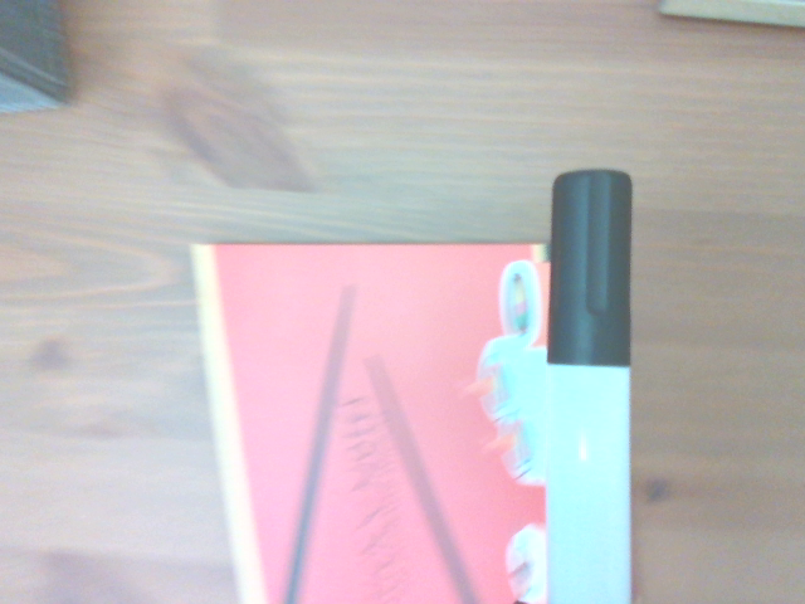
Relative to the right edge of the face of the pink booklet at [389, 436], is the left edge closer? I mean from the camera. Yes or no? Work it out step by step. Normal (right, down, forward): (-0.12, 0.14, -0.98)
Result: no
